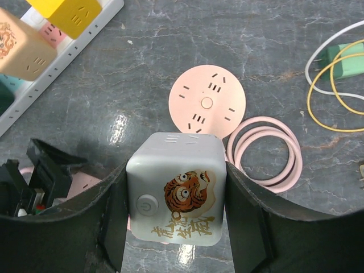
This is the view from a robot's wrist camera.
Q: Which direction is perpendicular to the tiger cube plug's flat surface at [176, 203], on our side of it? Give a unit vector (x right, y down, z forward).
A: [-0.09, 0.23, -0.97]
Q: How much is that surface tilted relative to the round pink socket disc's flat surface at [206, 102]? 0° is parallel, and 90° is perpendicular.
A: 13 degrees.
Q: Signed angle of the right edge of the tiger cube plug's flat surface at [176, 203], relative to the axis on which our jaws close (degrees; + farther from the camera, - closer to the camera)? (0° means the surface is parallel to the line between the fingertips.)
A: -5
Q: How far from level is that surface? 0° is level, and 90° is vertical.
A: 13 degrees.
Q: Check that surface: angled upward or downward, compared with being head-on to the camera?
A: Down.
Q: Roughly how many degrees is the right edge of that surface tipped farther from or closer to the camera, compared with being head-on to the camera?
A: 7 degrees closer.
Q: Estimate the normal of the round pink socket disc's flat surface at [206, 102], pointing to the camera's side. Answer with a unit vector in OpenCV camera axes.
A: [-0.05, 0.01, -1.00]
